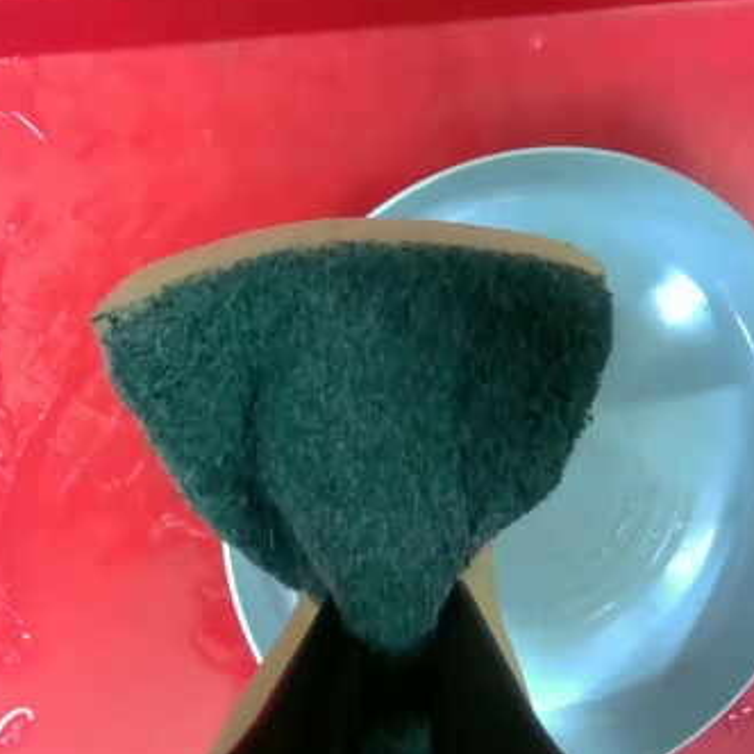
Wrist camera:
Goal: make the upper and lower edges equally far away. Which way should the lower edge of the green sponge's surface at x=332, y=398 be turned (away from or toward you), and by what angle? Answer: turn it 5° toward me
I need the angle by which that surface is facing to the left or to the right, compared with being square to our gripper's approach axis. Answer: 3° right
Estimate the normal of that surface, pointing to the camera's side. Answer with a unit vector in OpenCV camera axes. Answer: [0.02, 0.05, -1.00]
